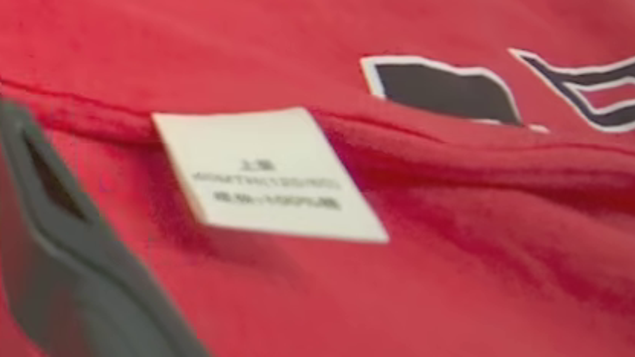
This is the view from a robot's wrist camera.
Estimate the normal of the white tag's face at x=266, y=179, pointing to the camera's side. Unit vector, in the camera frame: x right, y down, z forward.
(0.26, -0.74, -0.62)
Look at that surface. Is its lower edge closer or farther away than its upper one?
closer
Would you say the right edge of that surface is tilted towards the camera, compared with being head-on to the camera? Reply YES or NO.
NO
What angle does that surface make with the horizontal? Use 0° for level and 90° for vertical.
27°
